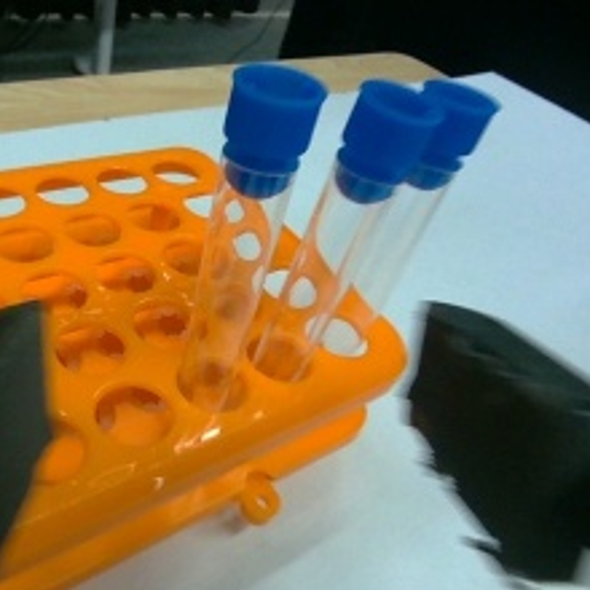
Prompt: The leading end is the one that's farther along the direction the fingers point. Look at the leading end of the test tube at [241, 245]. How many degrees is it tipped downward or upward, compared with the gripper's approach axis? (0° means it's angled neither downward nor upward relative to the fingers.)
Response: 62° downward.

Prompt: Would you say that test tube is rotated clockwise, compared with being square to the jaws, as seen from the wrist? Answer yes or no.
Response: Yes.

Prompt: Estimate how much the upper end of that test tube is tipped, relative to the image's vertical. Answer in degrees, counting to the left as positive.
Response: -15

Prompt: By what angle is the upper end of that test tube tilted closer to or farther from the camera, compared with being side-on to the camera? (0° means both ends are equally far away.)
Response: 40° closer to the camera.

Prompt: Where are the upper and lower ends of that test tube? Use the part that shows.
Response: [287, 67] and [198, 408]

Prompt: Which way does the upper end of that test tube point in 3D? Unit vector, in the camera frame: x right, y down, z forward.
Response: (0.26, -0.72, -0.64)

